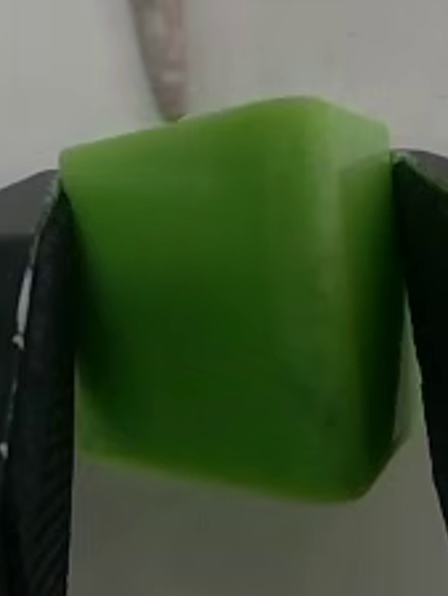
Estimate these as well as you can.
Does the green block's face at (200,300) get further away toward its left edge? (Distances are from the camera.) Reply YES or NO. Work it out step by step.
Normal (right, down, forward): (-0.55, 0.12, -0.83)
Result: YES
